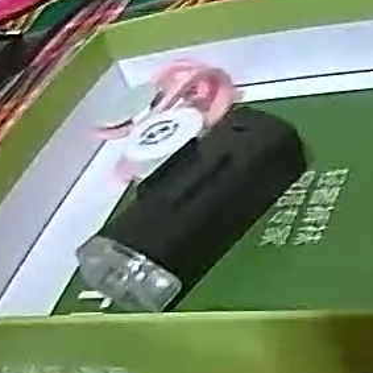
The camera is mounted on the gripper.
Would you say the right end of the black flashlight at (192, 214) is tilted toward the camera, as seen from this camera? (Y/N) N
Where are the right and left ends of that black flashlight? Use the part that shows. (290, 122) and (99, 309)
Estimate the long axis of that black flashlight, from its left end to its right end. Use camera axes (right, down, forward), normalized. (0.67, -0.61, 0.43)
